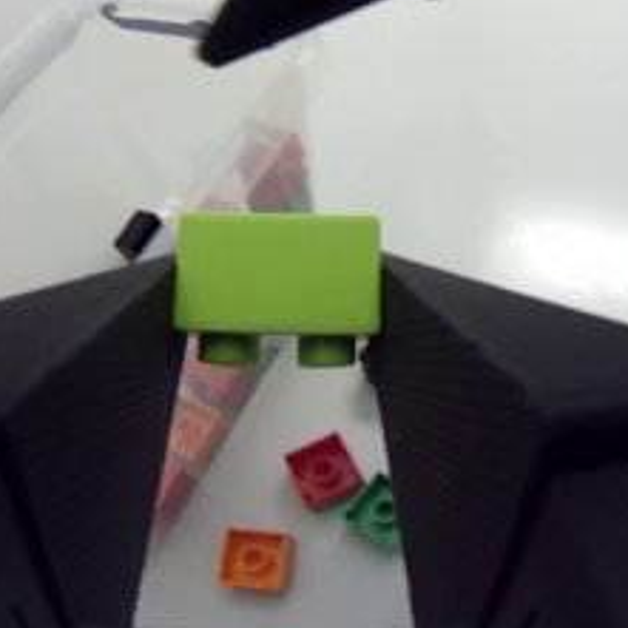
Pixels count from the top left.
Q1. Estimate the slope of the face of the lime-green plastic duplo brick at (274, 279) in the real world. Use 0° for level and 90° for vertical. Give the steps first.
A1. Normal (right, down, forward): (0.08, 0.02, -1.00)
Up: (-0.20, -0.47, -0.86)
Result: 34°

